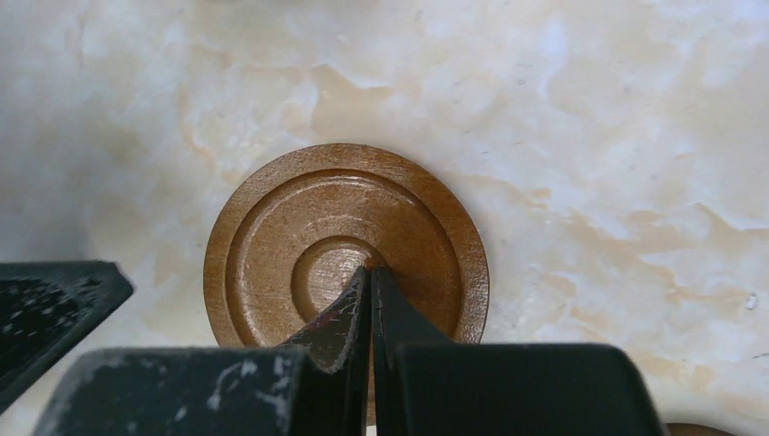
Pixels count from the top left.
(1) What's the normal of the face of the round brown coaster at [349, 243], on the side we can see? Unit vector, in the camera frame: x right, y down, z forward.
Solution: (-0.11, 0.08, -0.99)
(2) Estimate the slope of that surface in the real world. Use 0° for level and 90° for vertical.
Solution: 1°
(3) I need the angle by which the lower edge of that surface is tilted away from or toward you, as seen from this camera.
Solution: away by 9°
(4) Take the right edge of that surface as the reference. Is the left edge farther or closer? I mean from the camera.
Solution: farther
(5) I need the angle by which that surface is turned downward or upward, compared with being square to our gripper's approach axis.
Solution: up by 45°
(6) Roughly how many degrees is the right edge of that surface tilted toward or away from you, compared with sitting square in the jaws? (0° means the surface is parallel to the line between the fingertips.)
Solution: toward by 7°
